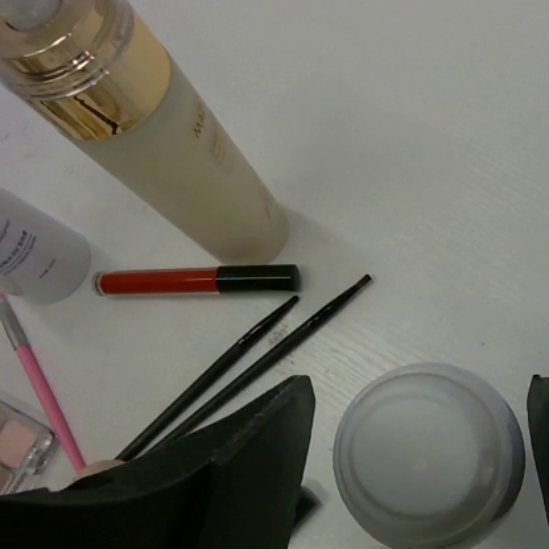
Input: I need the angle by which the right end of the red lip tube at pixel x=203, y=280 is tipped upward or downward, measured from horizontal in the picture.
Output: 2° up
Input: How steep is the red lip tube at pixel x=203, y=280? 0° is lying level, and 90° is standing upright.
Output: 1°
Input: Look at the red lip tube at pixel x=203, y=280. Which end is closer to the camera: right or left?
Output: Right
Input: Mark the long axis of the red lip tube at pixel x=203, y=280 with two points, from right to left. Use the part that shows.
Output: x=299, y=276 and x=93, y=285
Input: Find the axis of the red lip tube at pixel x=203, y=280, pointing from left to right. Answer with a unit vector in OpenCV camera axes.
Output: [0.93, -0.05, -0.36]
